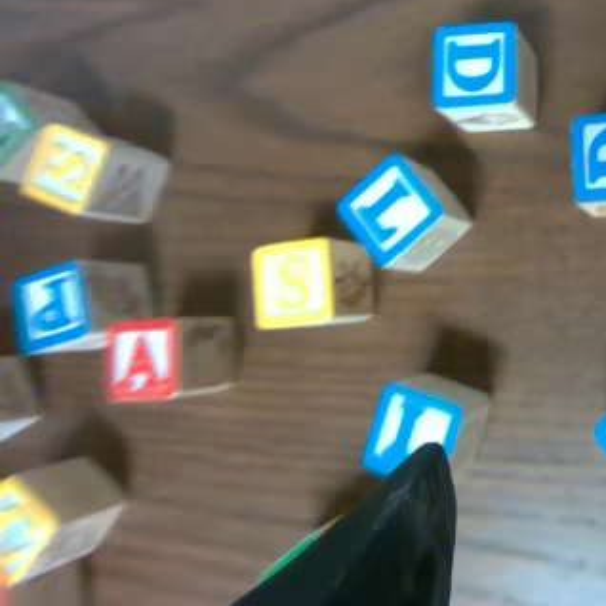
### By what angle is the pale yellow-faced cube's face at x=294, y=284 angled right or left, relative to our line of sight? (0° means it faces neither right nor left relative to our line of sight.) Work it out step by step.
Normal (right, down, forward): (-0.57, 0.01, -0.82)
Result: 36° left.

